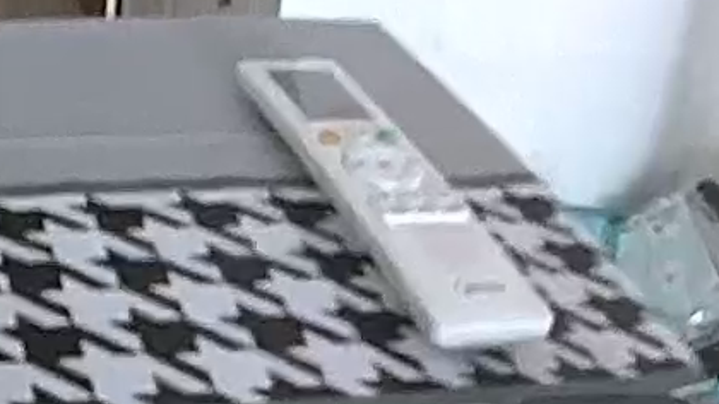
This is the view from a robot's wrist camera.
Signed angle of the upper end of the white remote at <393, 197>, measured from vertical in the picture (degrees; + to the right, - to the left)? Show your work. Ends: upper <260, 42>; lower <514, 362>
Result: -38
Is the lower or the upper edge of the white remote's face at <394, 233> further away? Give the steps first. Normal (right, down, forward): [0.18, -0.86, -0.48]
Result: The upper edge
